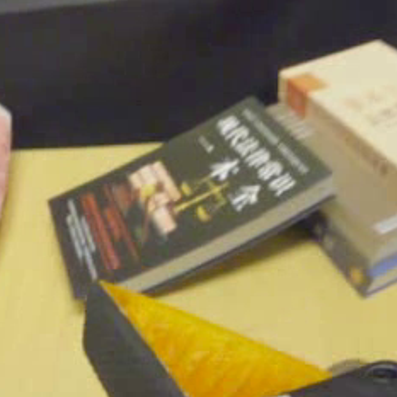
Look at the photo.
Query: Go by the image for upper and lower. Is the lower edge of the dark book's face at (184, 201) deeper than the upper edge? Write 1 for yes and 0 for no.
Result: 0
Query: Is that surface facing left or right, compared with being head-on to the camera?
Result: left
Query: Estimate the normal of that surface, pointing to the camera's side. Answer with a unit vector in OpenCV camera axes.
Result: (-0.27, -0.60, -0.76)
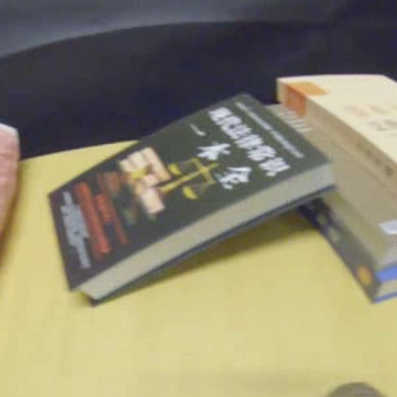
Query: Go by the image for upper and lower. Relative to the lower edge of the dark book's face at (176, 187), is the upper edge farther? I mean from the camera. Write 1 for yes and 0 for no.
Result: 1
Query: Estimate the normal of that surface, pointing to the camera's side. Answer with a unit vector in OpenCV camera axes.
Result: (-0.37, -0.61, -0.70)
